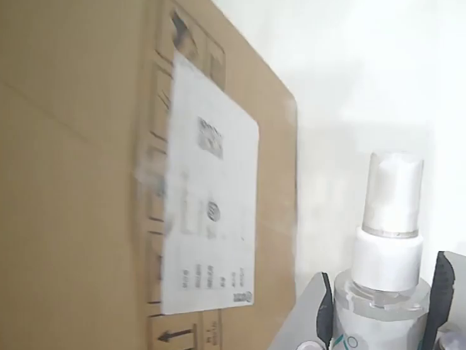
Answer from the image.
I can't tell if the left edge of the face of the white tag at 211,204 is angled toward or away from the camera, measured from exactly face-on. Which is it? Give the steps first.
Normal (right, down, forward): [0.82, -0.10, -0.57]
Result: toward the camera
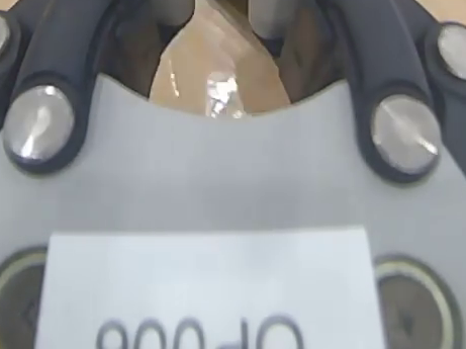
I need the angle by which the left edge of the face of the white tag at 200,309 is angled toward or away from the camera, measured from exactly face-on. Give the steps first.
Normal (right, down, forward): [0.01, -0.18, -0.98]
Result: 2 degrees away from the camera
